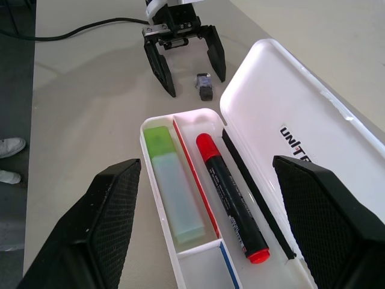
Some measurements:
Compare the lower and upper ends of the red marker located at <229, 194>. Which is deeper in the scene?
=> the upper end
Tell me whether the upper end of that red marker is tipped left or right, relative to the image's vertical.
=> left
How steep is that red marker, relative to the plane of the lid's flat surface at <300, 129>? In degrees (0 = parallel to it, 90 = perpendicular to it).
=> 0 deg
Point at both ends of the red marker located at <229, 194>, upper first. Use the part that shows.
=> <201, 133> and <261, 262>
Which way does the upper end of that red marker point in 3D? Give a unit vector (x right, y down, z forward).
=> x=-0.32, y=-0.76, z=0.56
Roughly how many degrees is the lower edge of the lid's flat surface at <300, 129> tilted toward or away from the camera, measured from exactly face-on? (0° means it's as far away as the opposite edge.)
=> toward the camera by 2 deg
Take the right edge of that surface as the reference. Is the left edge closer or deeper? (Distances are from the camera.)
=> deeper
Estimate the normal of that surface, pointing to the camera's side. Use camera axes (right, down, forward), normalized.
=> x=-0.87, y=0.01, z=-0.50
